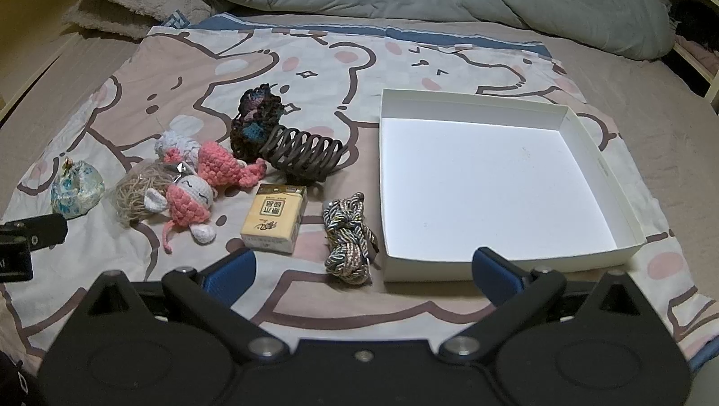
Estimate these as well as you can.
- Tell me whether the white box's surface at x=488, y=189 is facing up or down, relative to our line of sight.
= Up
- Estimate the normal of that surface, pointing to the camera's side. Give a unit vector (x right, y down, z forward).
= x=0.02, y=-0.62, z=-0.79
